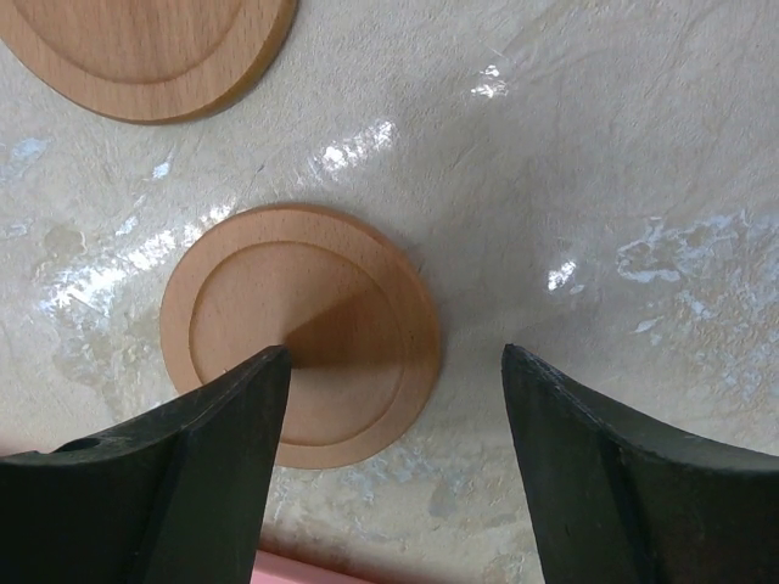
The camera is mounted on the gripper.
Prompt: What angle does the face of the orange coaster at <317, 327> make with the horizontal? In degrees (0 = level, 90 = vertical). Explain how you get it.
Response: Normal (right, down, forward): (-0.11, 0.29, -0.95)
Up: (-0.10, 0.29, -0.95)
Result: 1 deg

